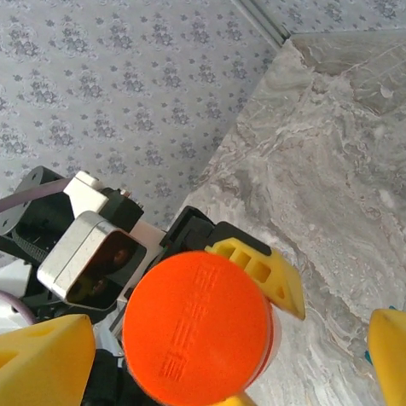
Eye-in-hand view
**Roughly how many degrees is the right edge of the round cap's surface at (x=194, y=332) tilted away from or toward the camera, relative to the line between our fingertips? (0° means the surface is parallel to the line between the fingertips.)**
7 deg toward the camera

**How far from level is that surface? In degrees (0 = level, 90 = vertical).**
39 deg

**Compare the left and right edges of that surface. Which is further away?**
the left edge

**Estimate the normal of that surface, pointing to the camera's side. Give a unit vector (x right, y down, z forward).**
x=-0.20, y=-0.26, z=-0.95

